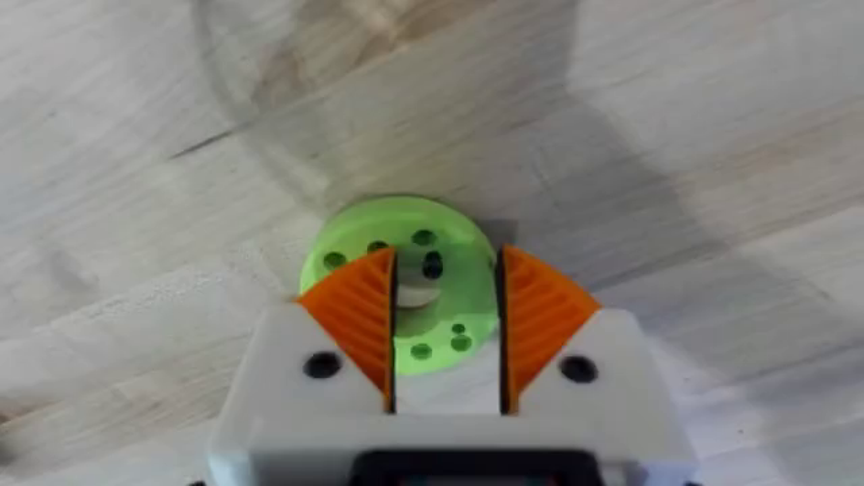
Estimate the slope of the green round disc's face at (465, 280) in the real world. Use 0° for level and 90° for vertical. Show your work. Normal (right, down, forward): (-0.02, 0.51, -0.86)
Up: (-0.02, 0.51, -0.86)
Result: 1°
